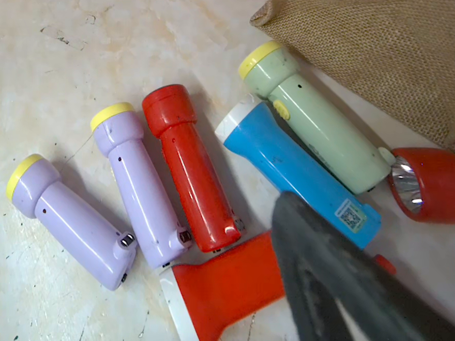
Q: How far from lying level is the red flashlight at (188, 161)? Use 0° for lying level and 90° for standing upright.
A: 4°.
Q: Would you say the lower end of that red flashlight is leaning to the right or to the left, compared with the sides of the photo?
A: To the right.
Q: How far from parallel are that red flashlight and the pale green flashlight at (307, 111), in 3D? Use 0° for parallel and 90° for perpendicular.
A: 14°.
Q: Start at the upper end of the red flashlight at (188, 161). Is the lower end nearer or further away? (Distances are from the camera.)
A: Nearer.
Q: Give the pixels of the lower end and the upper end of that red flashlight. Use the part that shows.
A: (221, 248) and (160, 88)
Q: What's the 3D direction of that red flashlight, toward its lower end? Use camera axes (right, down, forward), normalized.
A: (0.38, 0.92, -0.11)
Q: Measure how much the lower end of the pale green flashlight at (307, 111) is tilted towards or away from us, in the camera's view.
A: 2° towards us.
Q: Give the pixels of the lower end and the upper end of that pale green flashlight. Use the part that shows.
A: (375, 185) and (252, 51)
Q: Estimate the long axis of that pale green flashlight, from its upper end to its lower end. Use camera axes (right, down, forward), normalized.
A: (0.60, 0.80, -0.04)
